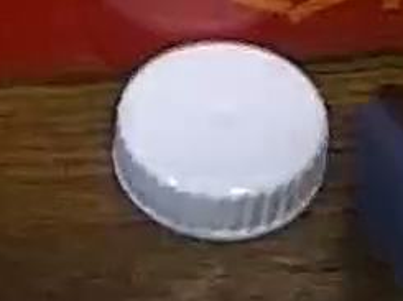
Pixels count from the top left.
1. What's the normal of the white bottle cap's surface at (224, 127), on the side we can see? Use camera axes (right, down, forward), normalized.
(0.03, -0.58, -0.82)
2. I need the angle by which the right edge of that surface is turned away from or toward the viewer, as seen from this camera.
3° away.
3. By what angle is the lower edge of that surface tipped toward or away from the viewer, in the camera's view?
36° toward.
